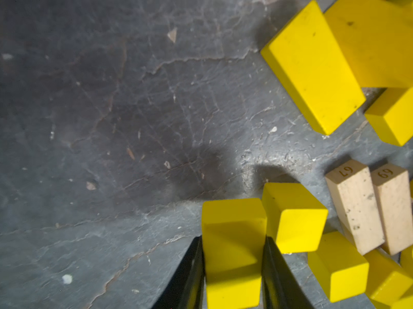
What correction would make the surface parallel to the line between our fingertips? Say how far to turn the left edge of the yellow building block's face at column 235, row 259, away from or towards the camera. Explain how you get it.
Normal (right, down, forward): [0.01, 0.31, -0.95]
Line between the fingertips: [0.99, 0.00, -0.15]
Result: turn it 8° away from the camera

